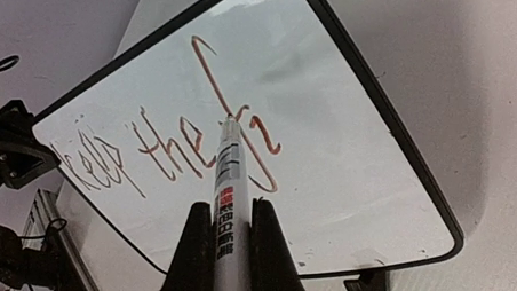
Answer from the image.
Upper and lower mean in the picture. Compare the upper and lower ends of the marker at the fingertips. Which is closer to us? Lower.
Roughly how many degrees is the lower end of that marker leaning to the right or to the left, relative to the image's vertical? 0 deg.
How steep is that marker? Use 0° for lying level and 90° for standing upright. 32 deg.
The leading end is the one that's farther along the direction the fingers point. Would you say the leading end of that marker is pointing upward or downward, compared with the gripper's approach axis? Down.
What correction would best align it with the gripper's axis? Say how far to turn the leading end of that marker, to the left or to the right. 0 deg.
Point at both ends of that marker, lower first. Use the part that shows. (231, 290) and (231, 116)
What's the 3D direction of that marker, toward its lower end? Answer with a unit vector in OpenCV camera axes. (0.07, 0.37, -0.93)
